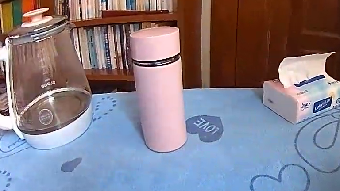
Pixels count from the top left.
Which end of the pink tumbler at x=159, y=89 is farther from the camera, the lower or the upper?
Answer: Lower
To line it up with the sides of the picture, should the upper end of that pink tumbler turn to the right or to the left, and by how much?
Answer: Turn it 5 degrees right
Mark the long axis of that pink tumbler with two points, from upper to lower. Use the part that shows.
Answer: x=155, y=27 and x=166, y=151
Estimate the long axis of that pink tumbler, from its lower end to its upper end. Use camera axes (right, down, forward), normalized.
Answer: x=-0.08, y=-0.91, z=-0.40
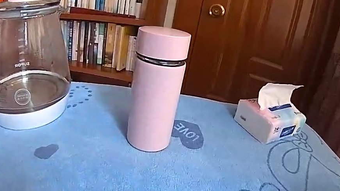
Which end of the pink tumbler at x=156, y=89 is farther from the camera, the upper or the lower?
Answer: Lower
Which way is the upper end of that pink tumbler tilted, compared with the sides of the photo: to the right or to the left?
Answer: Right
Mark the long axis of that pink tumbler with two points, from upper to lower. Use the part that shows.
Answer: x=165, y=27 and x=147, y=151
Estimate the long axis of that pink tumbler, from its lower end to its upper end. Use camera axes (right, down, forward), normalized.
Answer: x=0.16, y=-0.90, z=-0.41
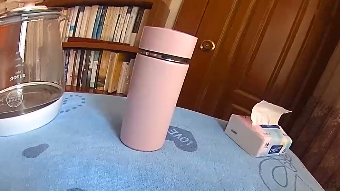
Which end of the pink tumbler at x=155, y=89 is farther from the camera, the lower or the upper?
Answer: Lower
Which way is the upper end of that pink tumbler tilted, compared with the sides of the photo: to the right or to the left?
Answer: Right
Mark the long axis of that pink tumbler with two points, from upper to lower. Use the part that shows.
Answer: x=174, y=30 and x=139, y=151
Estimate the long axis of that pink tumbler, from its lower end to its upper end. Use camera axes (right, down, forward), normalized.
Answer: x=0.27, y=-0.92, z=-0.28
